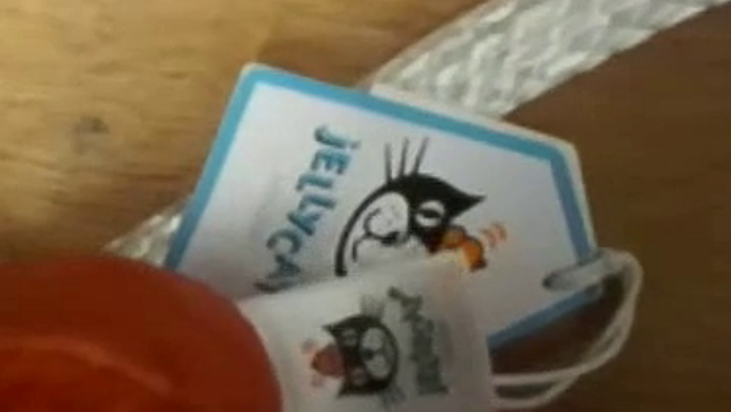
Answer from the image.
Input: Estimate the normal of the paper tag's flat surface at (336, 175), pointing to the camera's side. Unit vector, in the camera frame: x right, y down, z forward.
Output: (0.27, 0.31, -0.91)
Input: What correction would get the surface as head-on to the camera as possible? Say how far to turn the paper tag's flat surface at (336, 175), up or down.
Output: turn it 18° up
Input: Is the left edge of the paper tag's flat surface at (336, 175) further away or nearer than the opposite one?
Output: nearer
